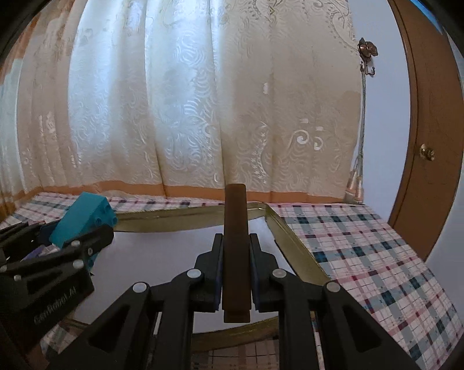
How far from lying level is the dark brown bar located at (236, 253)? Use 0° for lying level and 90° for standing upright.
24 deg
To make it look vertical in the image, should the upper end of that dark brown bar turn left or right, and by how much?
0 deg
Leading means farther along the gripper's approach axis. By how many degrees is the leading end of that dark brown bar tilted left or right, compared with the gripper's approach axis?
0 deg
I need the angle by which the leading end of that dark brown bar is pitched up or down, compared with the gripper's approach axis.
33 deg up
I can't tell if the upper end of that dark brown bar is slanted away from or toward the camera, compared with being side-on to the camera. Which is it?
away from the camera
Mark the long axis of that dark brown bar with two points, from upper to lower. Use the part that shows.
(235, 184) and (236, 322)
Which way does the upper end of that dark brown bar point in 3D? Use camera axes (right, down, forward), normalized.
[0.01, -0.72, 0.70]
